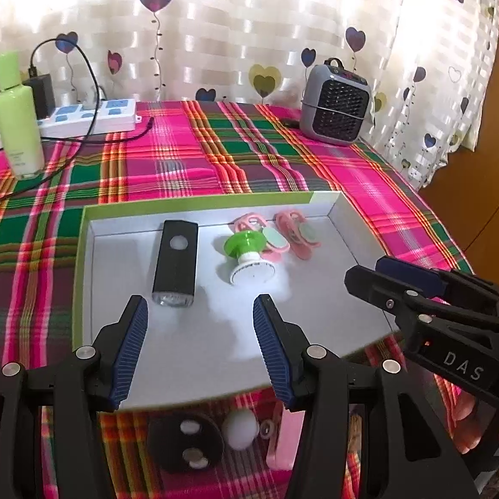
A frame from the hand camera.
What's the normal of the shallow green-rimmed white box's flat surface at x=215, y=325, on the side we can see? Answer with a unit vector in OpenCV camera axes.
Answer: [0.24, -0.61, -0.76]
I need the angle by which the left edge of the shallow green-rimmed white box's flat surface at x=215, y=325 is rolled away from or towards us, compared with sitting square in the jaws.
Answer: 5 degrees towards us
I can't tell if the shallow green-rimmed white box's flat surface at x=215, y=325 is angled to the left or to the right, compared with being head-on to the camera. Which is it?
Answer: to the right
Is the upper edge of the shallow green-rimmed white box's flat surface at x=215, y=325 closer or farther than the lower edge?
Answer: farther
